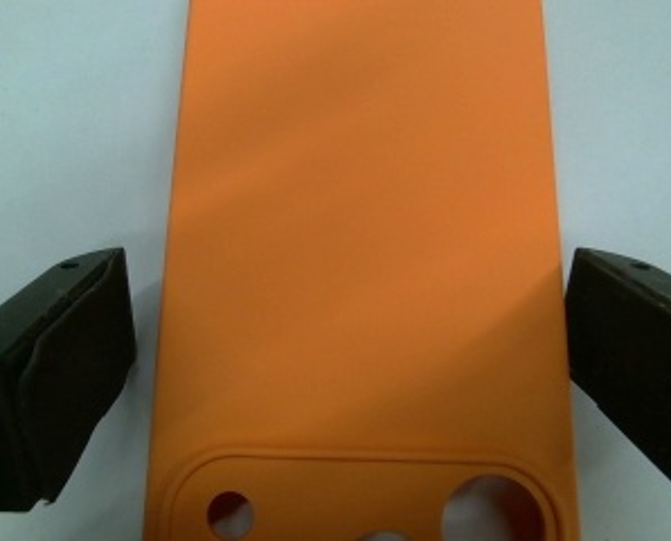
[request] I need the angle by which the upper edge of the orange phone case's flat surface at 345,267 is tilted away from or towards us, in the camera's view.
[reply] 12 deg away
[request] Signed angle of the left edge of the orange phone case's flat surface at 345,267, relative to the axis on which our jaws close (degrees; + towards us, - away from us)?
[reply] -2
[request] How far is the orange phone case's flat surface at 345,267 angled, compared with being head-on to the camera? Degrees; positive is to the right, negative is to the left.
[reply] 2
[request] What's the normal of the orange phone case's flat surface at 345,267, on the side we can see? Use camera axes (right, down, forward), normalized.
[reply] (0.01, -0.20, -0.98)
